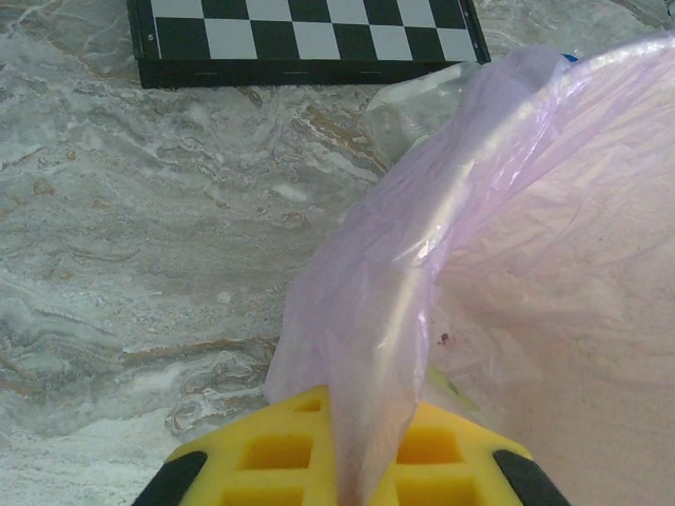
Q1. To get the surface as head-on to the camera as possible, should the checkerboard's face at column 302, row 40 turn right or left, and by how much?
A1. turn it left by 17°

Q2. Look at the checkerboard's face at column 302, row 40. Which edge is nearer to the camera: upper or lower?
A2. the lower edge

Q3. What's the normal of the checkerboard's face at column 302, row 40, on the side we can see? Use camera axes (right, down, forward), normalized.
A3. x=0.29, y=-0.20, z=-0.93

